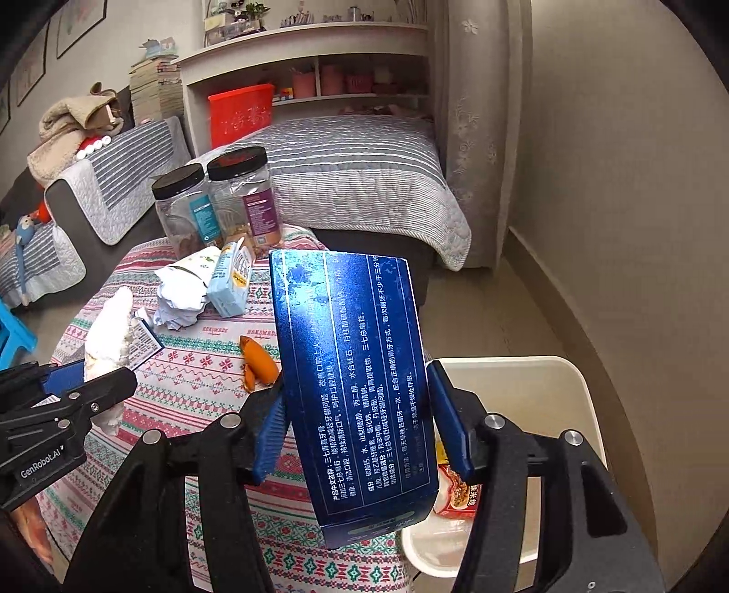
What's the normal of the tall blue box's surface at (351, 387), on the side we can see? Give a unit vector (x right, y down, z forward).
[0.37, -0.28, -0.89]
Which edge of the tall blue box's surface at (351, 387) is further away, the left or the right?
Right
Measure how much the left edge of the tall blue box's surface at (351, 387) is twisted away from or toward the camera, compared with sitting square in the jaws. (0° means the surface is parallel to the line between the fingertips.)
Toward by 22°
